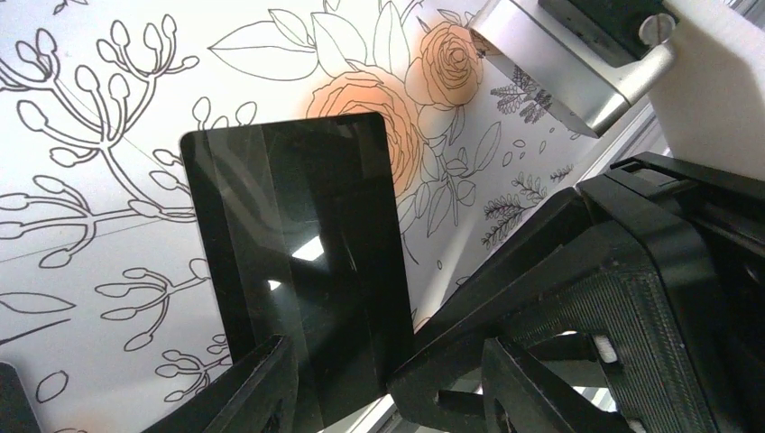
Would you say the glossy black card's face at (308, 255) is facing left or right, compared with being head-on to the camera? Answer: right
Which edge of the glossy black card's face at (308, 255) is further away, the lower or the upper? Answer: lower
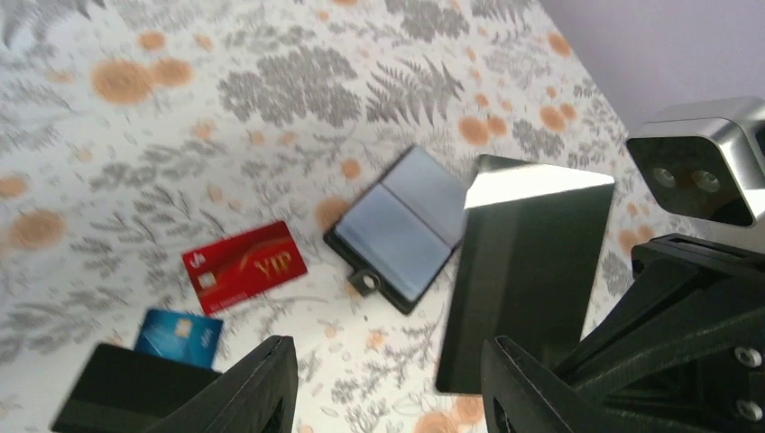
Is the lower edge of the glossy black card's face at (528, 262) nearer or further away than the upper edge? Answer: further away
